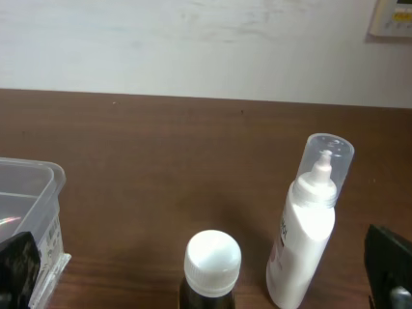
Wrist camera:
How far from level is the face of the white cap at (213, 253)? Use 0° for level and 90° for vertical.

4°

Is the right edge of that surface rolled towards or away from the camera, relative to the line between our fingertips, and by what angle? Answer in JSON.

{"direction": "away", "degrees": 5}

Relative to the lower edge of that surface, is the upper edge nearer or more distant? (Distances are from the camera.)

more distant

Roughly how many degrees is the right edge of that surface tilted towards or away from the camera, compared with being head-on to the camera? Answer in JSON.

{"direction": "away", "degrees": 10}

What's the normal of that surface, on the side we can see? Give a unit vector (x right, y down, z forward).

x=0.12, y=-0.81, z=-0.58

